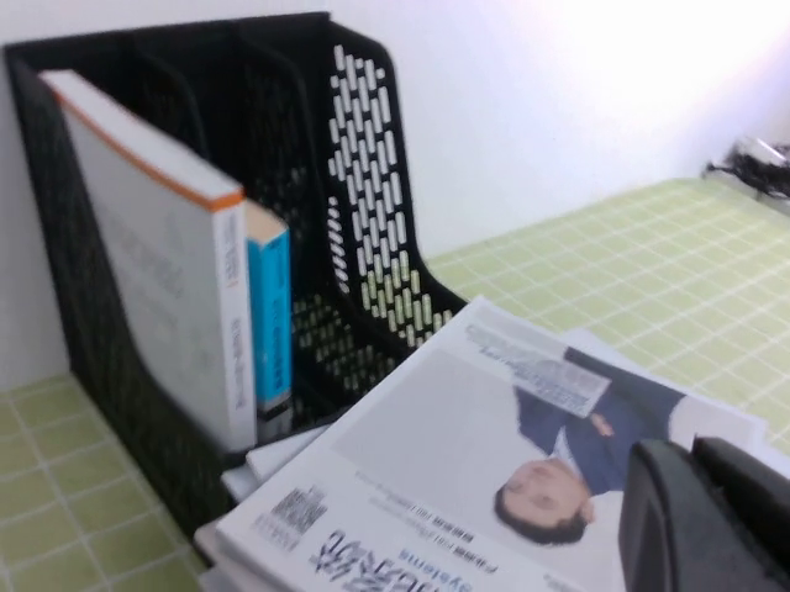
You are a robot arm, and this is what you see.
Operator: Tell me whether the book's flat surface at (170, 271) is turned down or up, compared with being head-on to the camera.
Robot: down
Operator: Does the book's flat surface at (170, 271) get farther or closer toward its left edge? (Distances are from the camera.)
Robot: farther
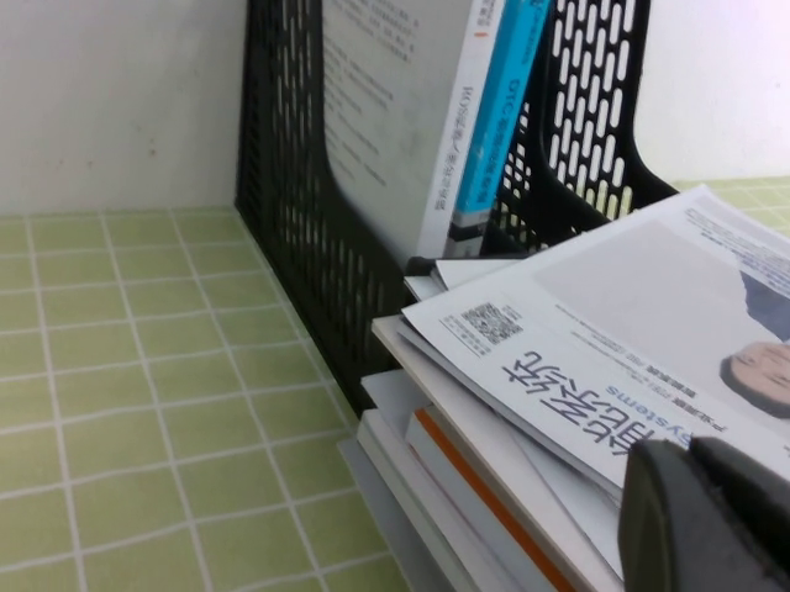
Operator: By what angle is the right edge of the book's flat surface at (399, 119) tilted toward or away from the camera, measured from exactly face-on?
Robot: toward the camera by 57 degrees
